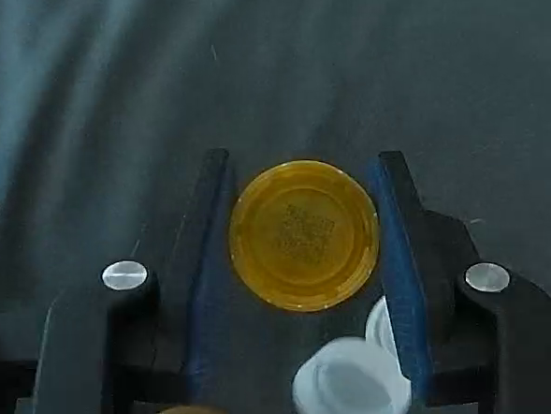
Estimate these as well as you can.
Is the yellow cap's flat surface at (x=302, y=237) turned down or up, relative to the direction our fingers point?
Up.
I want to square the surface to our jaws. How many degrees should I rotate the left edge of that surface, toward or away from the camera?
Turn it toward the camera by 4°.
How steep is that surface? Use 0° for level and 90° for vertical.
6°.
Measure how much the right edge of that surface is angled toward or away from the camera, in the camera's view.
Toward by 3°.
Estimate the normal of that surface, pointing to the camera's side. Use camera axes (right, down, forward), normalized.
x=-0.10, y=-0.01, z=-0.99
